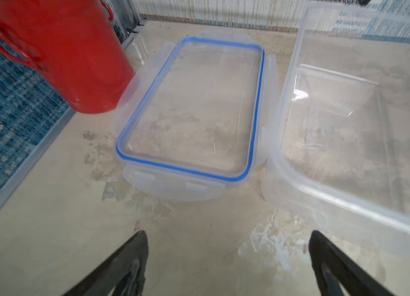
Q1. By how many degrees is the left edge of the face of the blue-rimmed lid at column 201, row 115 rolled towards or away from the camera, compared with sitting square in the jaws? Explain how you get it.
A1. Normal (right, down, forward): [-0.12, -0.51, -0.85]
Line between the fingertips: [0.99, 0.00, -0.15]
Result: Towards the camera by 1°.

